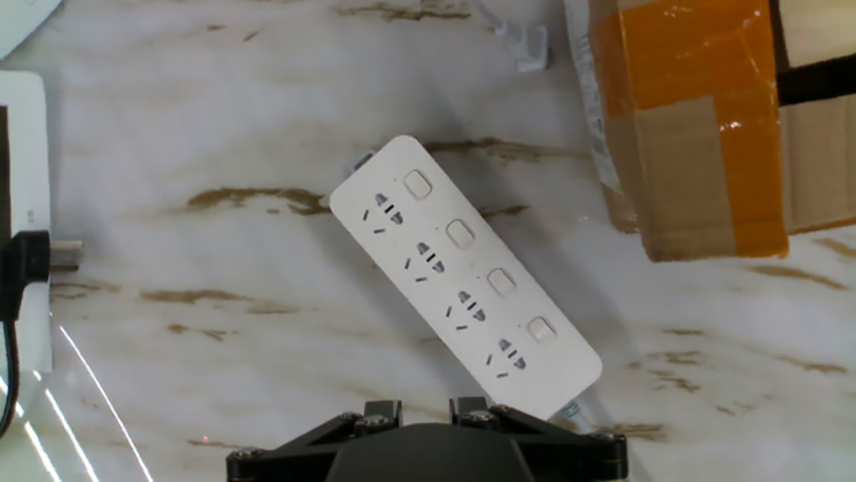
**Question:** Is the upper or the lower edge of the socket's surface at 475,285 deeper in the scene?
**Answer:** the lower edge

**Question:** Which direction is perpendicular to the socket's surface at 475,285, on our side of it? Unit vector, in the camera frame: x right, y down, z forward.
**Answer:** [-0.03, 0.08, -1.00]

